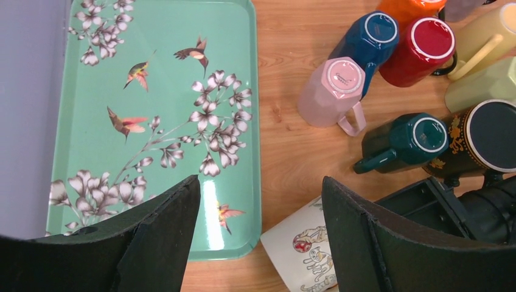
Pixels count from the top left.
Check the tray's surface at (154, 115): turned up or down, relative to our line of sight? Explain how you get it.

Normal (right, down, forward): (0.06, -0.18, -0.98)
Result: Up.

